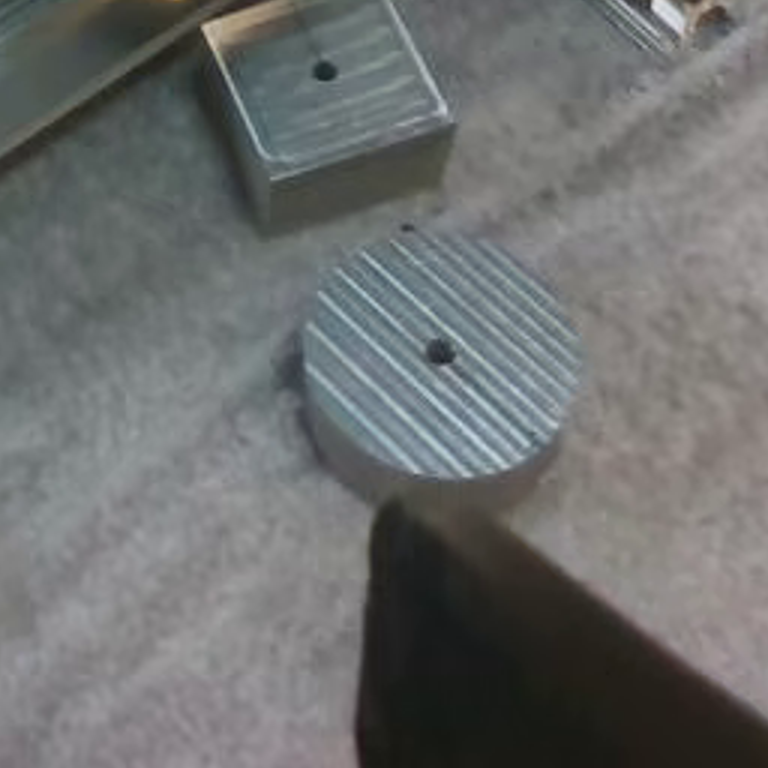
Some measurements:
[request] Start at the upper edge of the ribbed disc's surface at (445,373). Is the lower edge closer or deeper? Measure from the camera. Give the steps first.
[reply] Normal (right, down, forward): x=0.03, y=-0.31, z=-0.95
Result: closer
